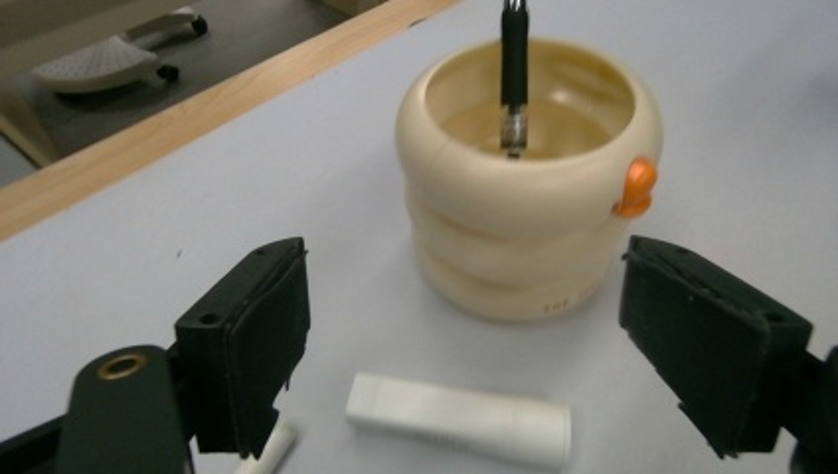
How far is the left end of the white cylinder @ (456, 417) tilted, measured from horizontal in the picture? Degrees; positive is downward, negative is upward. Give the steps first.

Ends: left (349, 393); right (571, 441)
Result: -12

